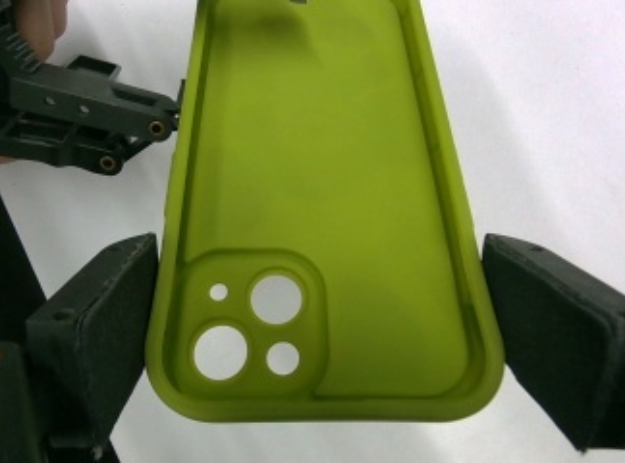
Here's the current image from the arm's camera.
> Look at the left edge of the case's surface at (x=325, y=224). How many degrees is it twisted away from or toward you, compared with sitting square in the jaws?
0 degrees
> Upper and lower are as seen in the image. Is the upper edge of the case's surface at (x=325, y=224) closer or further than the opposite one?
further
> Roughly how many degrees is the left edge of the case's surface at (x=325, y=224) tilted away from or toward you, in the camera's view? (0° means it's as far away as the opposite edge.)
7 degrees toward
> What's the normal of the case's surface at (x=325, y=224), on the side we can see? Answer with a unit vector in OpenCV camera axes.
x=0.08, y=-0.42, z=-0.90
